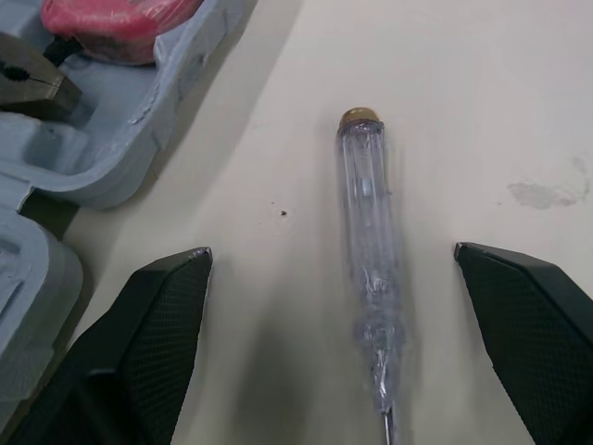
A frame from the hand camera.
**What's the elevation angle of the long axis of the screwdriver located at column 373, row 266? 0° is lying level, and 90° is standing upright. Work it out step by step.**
Ends: upper column 356, row 108; lower column 391, row 444
Axis, lower to upper (right, down, forward): [-0.04, -0.95, 0.32]
Up: [-0.07, -0.39, -0.92]
Result: 4 degrees

